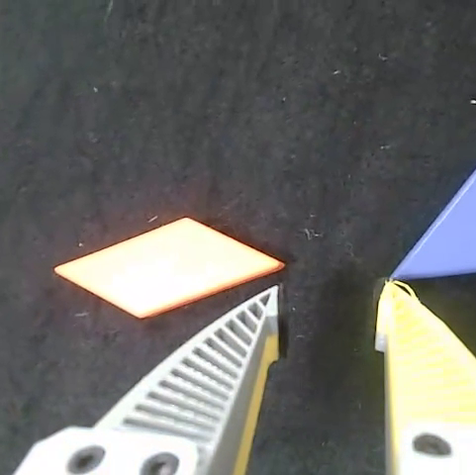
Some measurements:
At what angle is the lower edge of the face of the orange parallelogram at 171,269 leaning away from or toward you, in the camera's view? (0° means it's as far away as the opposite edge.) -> 2 degrees toward me
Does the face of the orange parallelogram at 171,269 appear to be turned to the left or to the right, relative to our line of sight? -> To the left
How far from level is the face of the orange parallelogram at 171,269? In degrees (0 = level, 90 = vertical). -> 1 degree
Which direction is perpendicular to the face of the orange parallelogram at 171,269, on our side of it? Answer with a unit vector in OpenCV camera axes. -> x=-0.30, y=-0.10, z=-0.95
